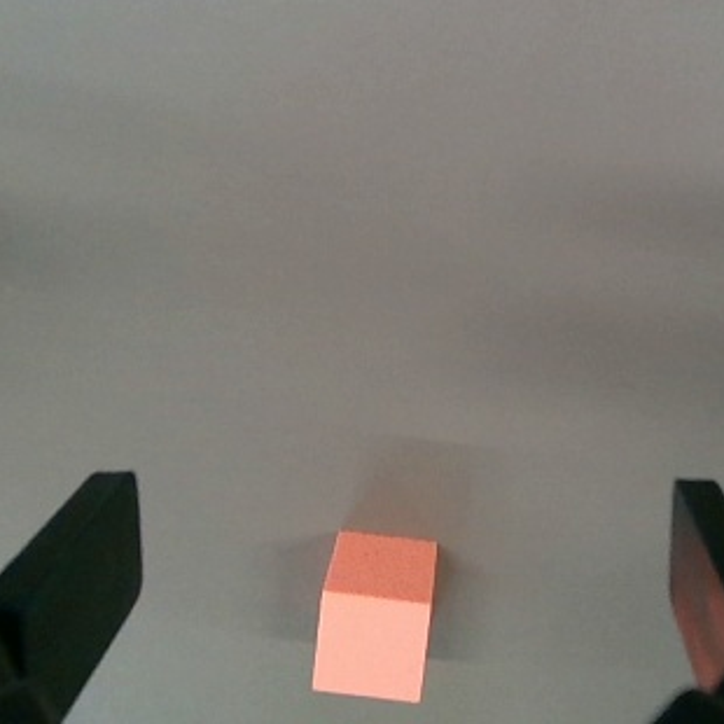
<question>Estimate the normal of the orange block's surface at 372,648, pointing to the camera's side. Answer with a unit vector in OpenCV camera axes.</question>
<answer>x=-0.12, y=0.37, z=-0.92</answer>
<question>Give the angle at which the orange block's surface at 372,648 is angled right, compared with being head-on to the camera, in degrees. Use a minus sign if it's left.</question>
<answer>-7</answer>
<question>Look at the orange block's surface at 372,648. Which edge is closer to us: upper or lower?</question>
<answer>The upper edge.</answer>
